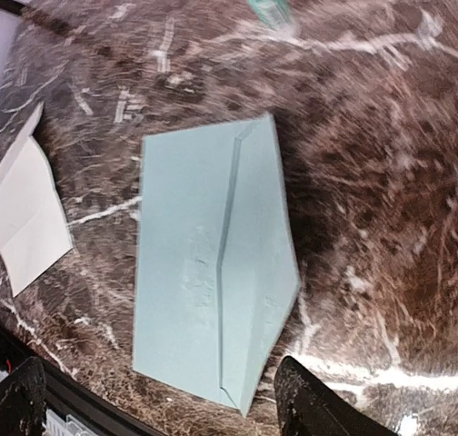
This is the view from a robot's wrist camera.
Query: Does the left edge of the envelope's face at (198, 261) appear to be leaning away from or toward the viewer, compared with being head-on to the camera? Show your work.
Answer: Normal (right, down, forward): (-0.46, -0.07, -0.89)
Result: Away from the viewer
